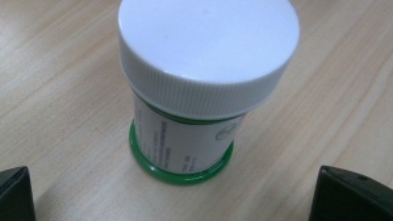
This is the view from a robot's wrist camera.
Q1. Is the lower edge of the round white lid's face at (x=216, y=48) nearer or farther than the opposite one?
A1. Nearer

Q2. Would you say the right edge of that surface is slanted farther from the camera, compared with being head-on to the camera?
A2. Yes

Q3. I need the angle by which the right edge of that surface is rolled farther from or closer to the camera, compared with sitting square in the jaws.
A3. 0 degrees

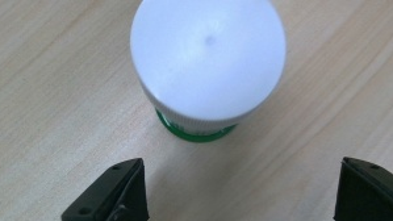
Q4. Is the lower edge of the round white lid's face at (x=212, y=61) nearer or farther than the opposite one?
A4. Nearer

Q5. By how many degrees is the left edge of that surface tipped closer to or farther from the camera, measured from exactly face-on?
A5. Closer by 6 degrees

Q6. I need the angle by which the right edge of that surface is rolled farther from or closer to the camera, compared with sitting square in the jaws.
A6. Farther by 6 degrees

